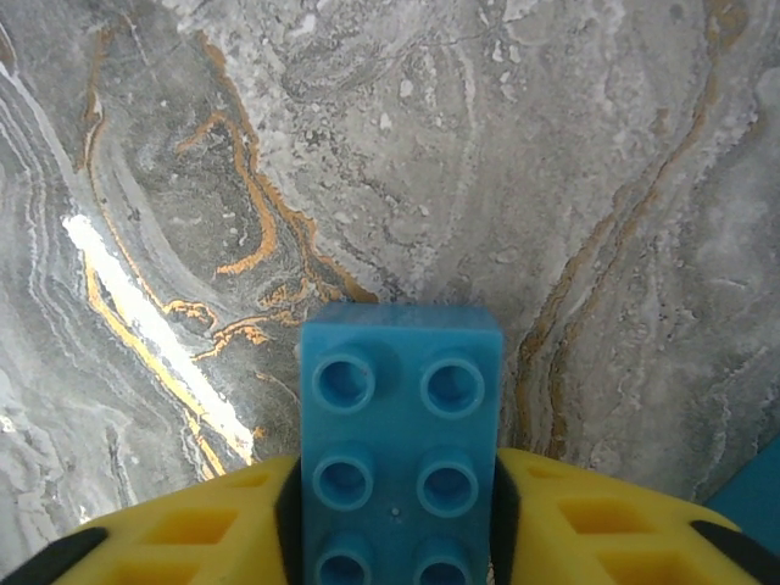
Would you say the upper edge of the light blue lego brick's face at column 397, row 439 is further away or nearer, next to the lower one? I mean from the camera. Nearer.
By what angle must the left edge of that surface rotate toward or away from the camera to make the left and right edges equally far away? Turn it 2° toward the camera.
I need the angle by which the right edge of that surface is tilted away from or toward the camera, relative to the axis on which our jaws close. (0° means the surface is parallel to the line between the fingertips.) 2° toward the camera.
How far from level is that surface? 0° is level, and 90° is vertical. 3°.
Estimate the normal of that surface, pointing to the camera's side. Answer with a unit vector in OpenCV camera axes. (-0.05, 0.11, -0.99)
